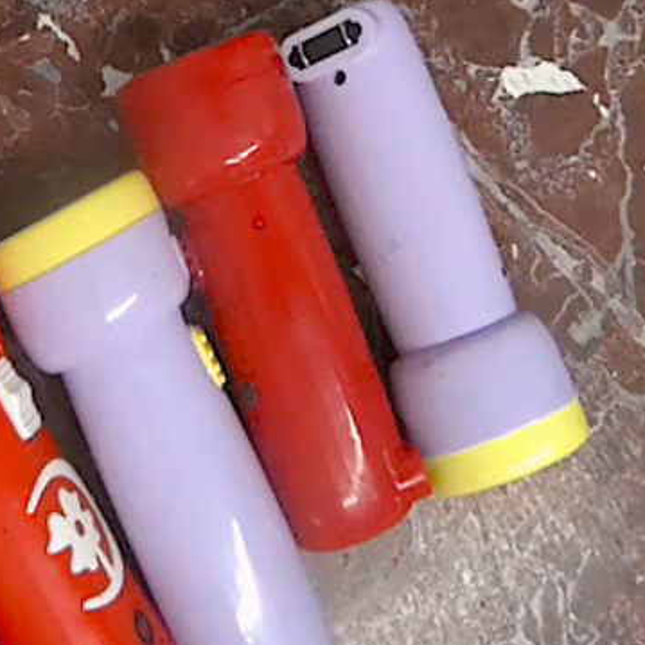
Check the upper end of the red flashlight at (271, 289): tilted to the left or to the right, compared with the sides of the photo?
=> Left.
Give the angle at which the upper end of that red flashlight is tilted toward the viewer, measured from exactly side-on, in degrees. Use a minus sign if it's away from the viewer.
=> 8
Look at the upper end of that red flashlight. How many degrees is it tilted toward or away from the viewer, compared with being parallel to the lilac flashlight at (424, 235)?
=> 9° toward.
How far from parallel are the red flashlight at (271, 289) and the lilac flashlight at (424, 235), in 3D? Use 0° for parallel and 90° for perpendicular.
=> 9°.
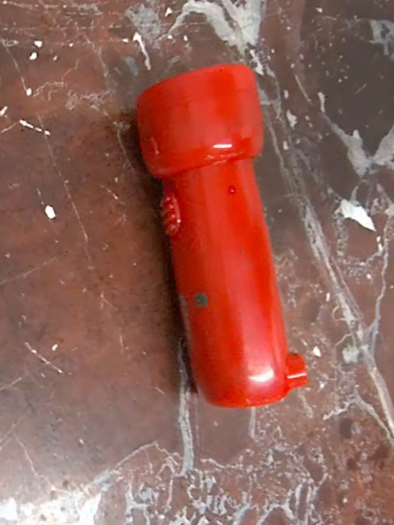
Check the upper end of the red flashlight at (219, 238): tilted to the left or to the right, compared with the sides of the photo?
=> Left.
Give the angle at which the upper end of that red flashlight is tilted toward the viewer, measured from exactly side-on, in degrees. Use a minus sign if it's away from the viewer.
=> 4
